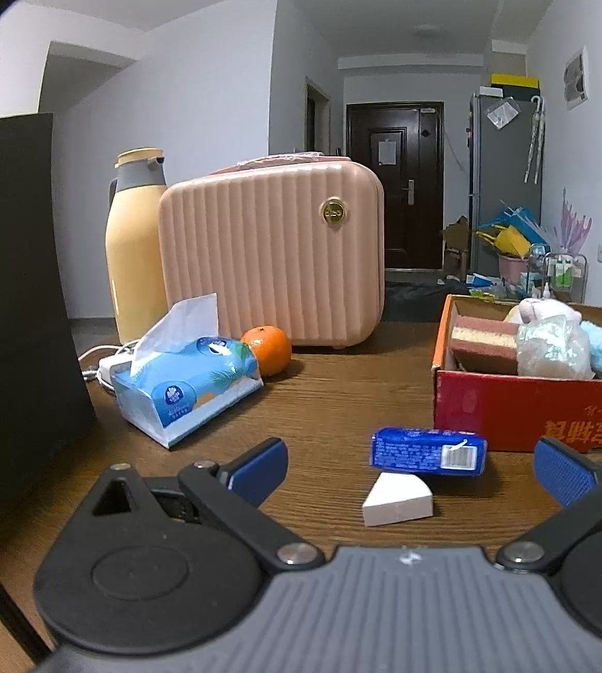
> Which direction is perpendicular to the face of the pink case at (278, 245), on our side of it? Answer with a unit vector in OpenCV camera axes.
(-0.28, 0.35, -0.90)
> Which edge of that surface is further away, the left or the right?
Left.
